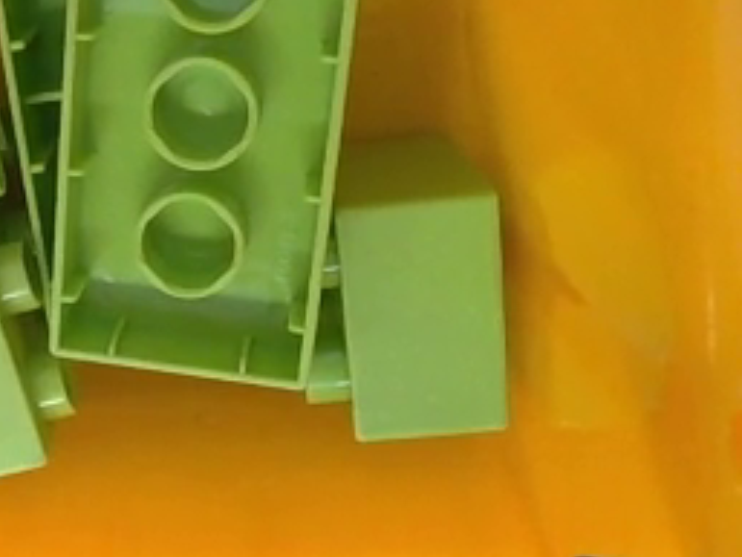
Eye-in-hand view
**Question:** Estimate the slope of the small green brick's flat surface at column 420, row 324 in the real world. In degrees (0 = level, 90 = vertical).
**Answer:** 2°

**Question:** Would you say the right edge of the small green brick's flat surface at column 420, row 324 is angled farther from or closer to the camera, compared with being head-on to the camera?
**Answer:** farther

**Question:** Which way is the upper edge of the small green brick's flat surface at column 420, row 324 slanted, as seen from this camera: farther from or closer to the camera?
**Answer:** closer

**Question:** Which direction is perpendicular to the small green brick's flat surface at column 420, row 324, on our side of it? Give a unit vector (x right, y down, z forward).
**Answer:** [0.13, 0.33, -0.93]

